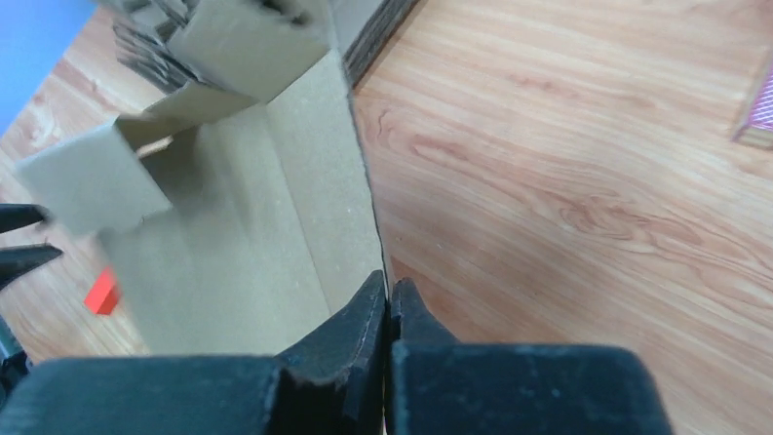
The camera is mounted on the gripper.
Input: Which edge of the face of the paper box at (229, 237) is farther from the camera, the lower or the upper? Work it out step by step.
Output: Normal (right, down, forward): x=-0.31, y=0.32, z=-0.90
Result: the lower edge
